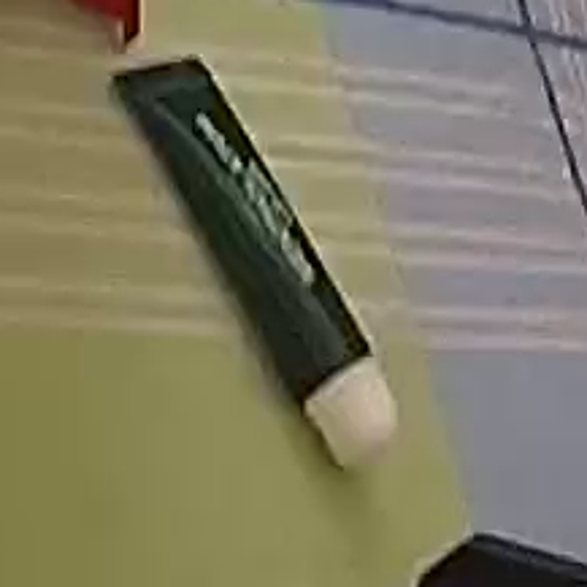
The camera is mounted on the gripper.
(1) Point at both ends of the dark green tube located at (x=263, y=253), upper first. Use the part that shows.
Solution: (x=142, y=55) and (x=374, y=455)
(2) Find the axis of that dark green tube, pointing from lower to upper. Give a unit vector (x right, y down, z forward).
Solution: x=-0.53, y=-0.82, z=0.21
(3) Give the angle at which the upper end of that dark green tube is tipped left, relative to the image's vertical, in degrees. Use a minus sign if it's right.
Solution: 30
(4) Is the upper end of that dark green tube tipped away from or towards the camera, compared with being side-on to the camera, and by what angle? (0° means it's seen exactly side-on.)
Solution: Away by 13°
